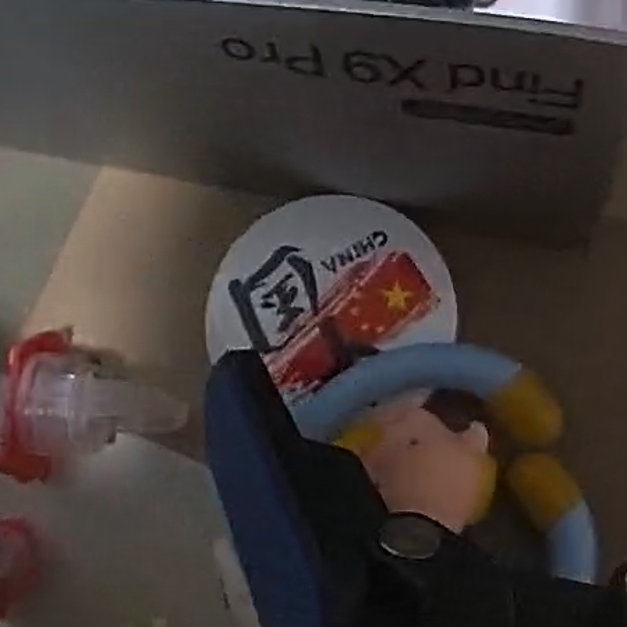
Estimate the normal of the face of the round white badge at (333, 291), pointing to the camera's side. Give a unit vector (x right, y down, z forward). x=-0.05, y=-0.17, z=-0.98
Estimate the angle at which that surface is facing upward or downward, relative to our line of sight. Upward by 11°
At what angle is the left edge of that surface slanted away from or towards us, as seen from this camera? Away from us by 2°
